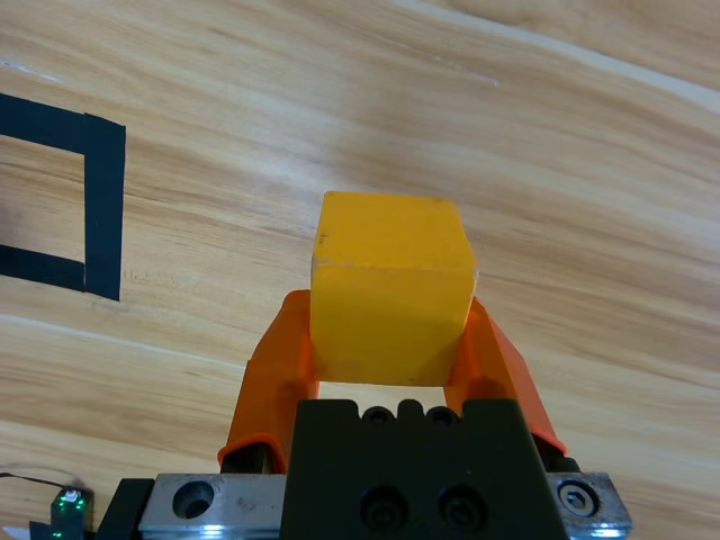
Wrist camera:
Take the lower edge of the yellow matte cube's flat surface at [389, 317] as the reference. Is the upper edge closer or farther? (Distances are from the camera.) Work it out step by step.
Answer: Normal (right, down, forward): (0.00, 0.51, -0.86)
Result: Closer.
